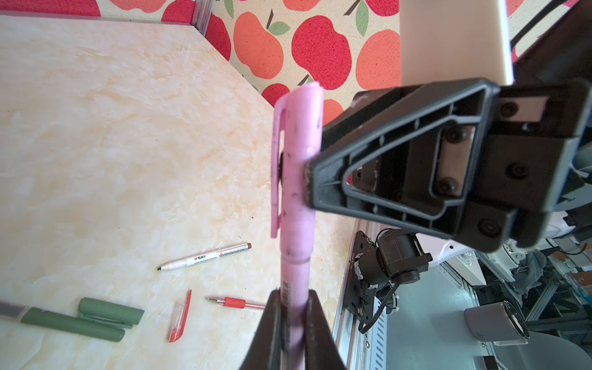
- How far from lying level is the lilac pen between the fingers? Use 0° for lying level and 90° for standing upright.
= 42 degrees.
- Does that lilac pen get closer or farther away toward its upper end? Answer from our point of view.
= Closer.
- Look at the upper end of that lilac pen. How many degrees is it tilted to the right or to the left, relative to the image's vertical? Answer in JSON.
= {"direction": "right", "degrees": 2}
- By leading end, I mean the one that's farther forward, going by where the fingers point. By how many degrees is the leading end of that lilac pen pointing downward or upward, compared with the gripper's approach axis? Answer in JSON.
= {"direction": "up", "degrees": 75}
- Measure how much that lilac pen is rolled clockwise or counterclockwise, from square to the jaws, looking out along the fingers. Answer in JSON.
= {"direction": "CW", "degrees": 2}
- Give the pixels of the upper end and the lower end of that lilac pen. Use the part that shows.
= (299, 81) and (290, 369)
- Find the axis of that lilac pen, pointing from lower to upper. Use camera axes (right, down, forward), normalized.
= (0.03, -0.98, -0.21)
